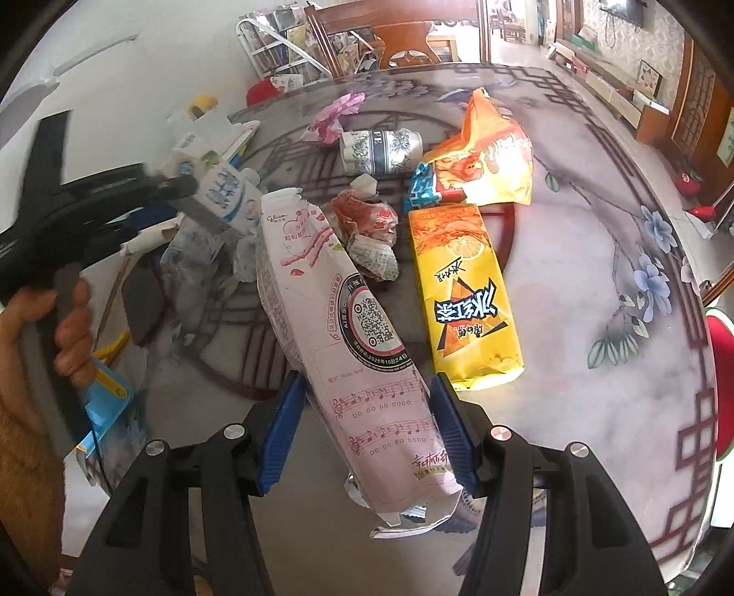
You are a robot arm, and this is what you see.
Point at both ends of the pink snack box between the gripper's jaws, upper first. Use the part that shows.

(269, 192) and (439, 526)

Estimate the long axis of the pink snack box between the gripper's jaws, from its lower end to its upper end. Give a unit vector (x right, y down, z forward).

[-0.46, -0.82, 0.35]

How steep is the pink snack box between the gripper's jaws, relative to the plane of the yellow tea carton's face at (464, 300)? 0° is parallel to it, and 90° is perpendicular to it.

9°.

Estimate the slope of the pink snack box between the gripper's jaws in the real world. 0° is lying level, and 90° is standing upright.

10°.

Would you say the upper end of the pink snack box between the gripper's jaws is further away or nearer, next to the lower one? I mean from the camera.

Further away.

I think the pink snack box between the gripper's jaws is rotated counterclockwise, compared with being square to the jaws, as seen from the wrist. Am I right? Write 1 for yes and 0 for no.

1

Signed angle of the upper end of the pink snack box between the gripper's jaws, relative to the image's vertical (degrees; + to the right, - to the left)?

-27

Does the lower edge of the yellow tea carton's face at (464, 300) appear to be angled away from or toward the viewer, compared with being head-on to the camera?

Toward.

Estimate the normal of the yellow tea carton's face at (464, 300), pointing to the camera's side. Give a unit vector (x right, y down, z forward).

[-0.25, -0.42, -0.87]

